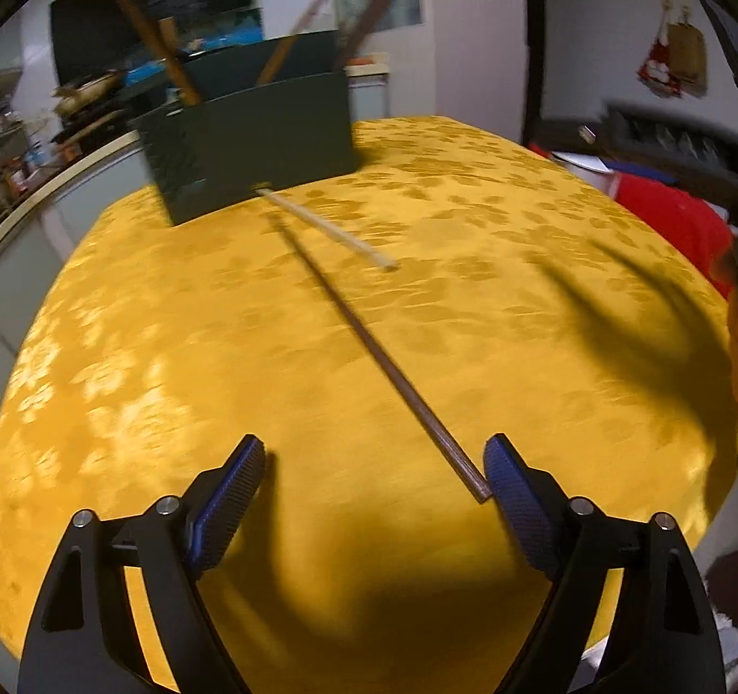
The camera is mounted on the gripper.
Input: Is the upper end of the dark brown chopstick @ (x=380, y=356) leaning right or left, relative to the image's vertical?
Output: Left.
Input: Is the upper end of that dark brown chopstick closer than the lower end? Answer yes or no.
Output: No.
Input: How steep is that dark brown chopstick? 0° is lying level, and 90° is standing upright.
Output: 0°.
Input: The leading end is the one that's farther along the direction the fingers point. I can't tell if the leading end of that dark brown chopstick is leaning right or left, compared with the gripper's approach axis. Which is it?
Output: Left.
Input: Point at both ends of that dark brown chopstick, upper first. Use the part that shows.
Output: (x=272, y=215) and (x=488, y=498)
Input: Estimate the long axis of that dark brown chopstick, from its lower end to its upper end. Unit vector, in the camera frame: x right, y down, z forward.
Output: [-0.48, -0.65, 0.59]
